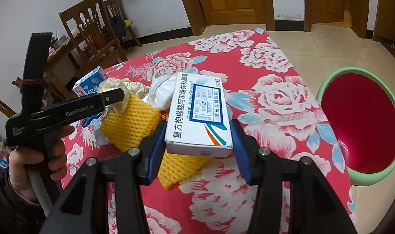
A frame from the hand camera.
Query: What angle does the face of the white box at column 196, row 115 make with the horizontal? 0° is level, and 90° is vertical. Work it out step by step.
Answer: Normal (right, down, forward): x=0.15, y=-0.65, z=-0.75
Up: x=-0.28, y=-0.57, z=-0.77
Result: 26°
